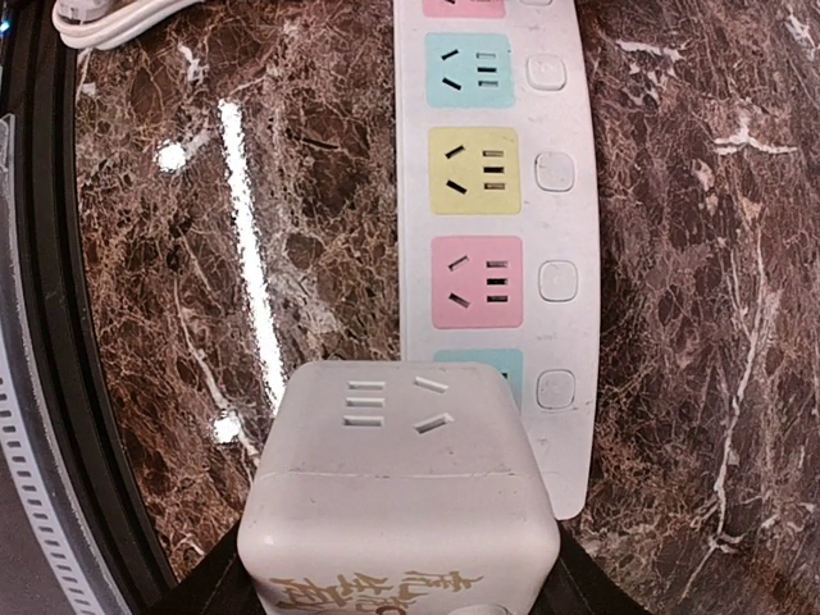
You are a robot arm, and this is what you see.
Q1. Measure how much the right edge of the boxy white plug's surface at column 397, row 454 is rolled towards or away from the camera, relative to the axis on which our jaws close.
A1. away by 2 degrees

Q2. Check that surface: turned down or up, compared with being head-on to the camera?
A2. up

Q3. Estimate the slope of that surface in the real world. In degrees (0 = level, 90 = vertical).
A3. 71 degrees

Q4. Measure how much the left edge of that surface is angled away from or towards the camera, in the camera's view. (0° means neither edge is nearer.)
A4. towards by 2 degrees

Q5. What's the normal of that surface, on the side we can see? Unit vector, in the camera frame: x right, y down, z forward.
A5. x=0.04, y=-0.91, z=-0.40

